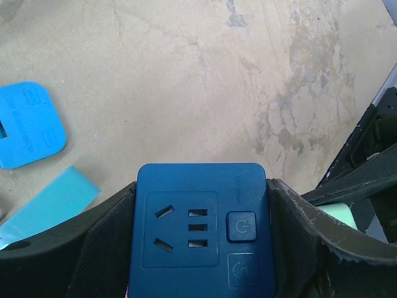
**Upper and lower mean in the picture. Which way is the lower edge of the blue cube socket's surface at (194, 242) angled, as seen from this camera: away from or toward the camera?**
toward

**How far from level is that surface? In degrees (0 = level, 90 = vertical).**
32 degrees

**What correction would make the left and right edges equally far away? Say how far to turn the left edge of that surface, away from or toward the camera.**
0 degrees

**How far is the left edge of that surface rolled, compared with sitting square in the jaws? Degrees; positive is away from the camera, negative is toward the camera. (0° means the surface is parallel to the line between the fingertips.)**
-4

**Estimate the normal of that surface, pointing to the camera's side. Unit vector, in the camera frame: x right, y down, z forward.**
[0.01, -0.47, -0.88]

